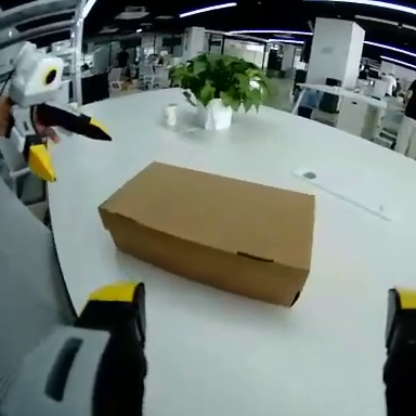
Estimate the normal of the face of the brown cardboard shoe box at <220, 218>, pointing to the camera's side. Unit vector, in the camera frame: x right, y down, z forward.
(-0.03, -0.79, -0.61)
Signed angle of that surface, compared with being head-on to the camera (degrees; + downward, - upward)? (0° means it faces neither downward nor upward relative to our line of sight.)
-50
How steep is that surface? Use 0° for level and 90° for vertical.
1°
